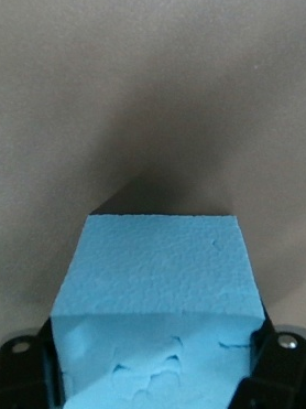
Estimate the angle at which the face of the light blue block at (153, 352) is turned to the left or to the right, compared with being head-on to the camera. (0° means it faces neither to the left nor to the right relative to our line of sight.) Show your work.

Normal (right, down, forward): (-0.01, 0.32, -0.95)
Result: 0 deg

